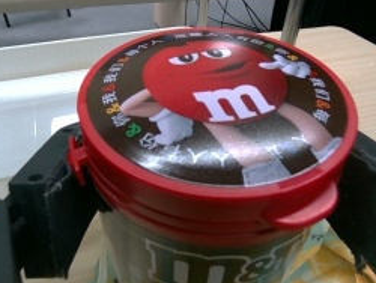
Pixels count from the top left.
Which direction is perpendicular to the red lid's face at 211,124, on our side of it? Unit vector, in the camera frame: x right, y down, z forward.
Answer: [0.03, -0.71, -0.70]
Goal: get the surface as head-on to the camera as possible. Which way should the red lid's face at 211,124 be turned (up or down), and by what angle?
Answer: turn it 49 deg down
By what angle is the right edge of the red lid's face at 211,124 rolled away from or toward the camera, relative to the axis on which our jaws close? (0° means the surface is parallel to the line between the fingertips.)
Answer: 1 deg away from the camera
